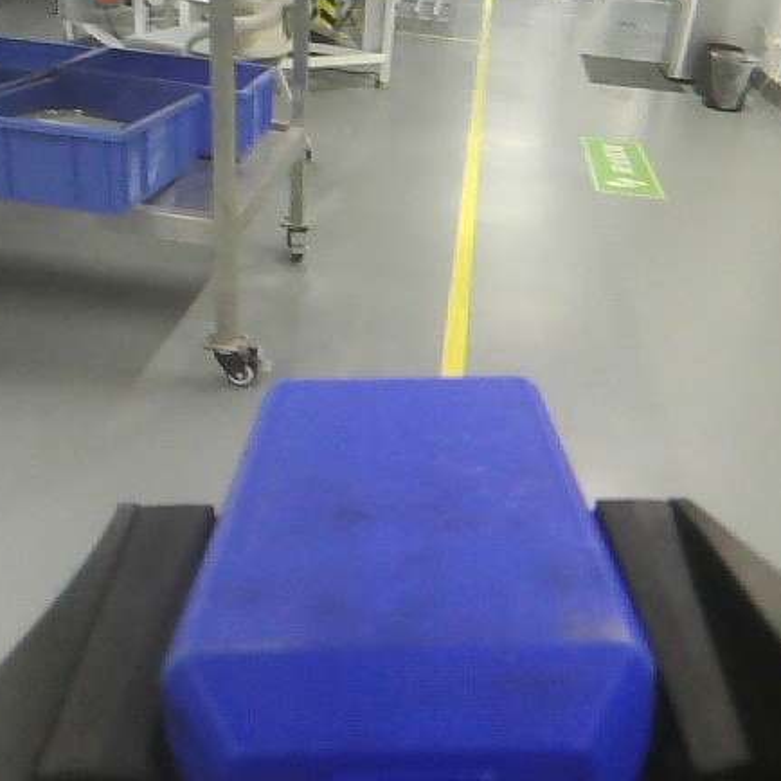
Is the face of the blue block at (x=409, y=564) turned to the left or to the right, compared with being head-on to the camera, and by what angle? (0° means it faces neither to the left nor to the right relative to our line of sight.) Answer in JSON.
{"direction": "right", "degrees": 1}
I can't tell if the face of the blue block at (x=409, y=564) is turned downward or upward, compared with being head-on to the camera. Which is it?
Up
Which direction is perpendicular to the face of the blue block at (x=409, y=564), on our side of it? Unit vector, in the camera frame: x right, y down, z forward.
x=0.00, y=-0.87, z=-0.49
